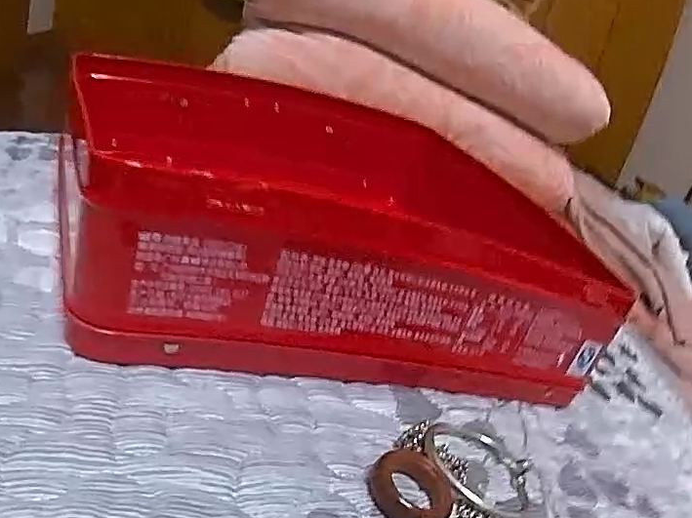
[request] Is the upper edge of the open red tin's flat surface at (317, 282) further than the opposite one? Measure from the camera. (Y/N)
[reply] N
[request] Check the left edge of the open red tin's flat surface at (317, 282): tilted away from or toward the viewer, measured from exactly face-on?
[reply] toward
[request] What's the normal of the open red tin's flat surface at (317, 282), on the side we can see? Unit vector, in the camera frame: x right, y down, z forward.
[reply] (0.37, 0.47, -0.80)
